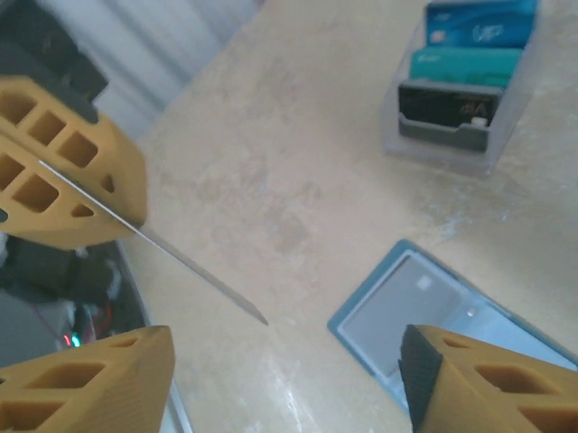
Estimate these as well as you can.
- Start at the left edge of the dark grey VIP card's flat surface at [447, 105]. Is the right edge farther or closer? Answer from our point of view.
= closer
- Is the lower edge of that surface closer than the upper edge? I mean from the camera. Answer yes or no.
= no
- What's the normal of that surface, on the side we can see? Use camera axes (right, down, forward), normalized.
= x=-0.69, y=0.44, z=-0.58
